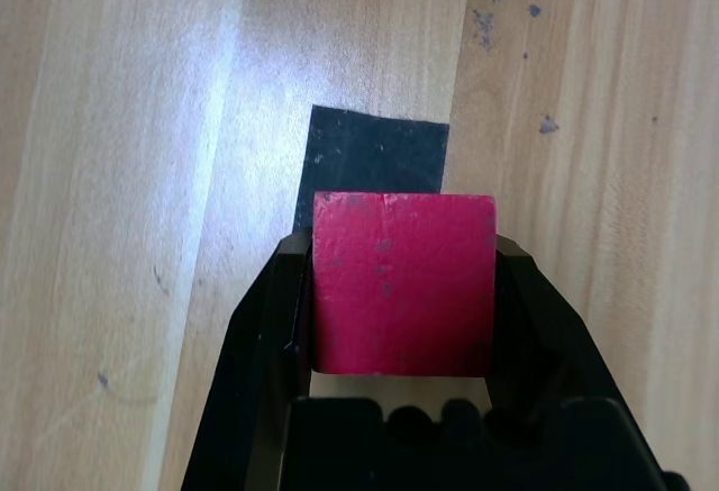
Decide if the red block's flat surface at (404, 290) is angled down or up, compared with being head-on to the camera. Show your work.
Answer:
Normal (right, down, forward): (0.01, 0.10, -1.00)
Result: down
